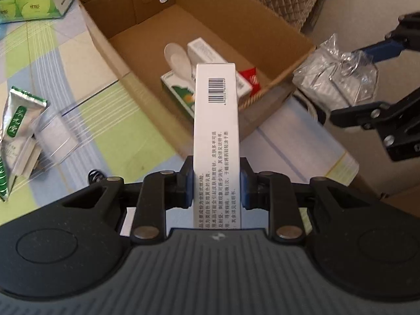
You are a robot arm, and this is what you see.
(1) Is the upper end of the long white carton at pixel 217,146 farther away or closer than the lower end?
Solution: Farther away.
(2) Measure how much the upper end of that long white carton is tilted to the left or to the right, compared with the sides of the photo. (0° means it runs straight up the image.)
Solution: 0 degrees.
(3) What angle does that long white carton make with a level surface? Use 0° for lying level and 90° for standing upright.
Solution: 6 degrees.
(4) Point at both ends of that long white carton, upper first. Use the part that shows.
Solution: 217,63 and 216,228
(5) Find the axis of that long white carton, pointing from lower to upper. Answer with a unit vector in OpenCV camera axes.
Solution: [0.01, -0.98, 0.20]
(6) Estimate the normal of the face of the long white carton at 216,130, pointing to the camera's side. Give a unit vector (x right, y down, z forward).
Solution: [-0.01, -0.21, -0.98]
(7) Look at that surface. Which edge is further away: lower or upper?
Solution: Upper.
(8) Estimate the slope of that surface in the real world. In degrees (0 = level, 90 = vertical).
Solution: 7 degrees.
